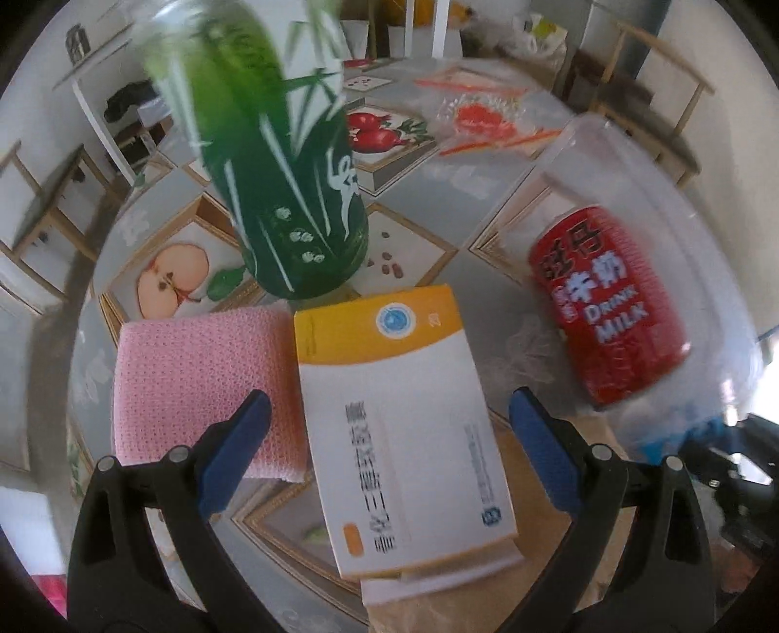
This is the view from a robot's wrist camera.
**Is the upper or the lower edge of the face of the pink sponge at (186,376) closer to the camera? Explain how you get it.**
Normal (right, down, forward): x=-0.01, y=-0.39, z=-0.92
Result: the lower edge

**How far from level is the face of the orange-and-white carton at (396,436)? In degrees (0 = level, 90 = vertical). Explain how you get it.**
Normal (right, down, forward): x=0.00, y=-0.42, z=-0.91
Up: x=0.01, y=-0.41, z=-0.91
Result: 1 deg

